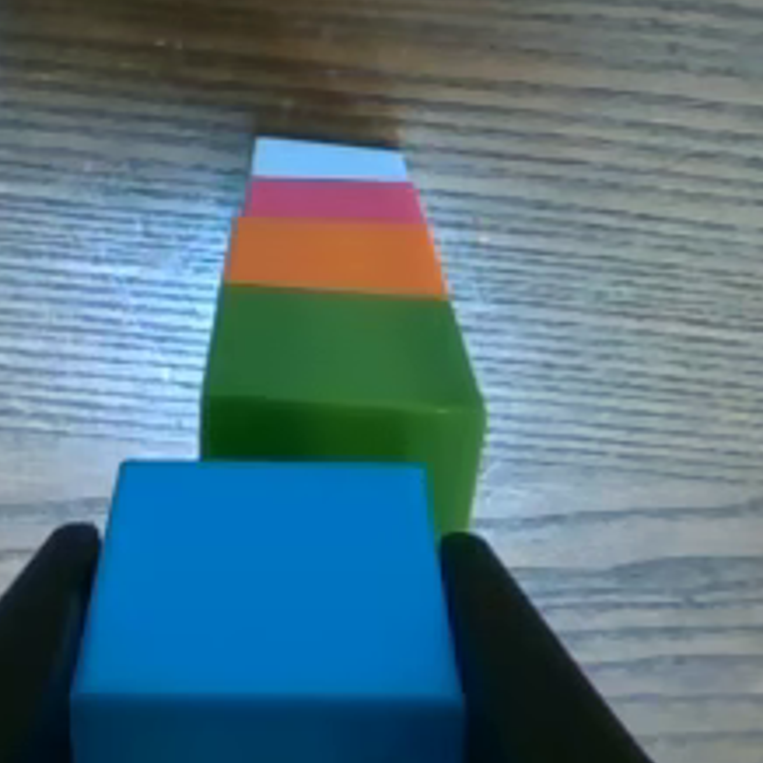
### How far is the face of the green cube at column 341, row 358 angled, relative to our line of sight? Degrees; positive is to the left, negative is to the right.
-6

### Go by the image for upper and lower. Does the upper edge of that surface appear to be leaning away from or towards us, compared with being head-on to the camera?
away from us

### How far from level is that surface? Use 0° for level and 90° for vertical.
85 degrees

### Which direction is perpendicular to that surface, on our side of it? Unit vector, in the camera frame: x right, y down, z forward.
(0.06, -0.87, -0.50)

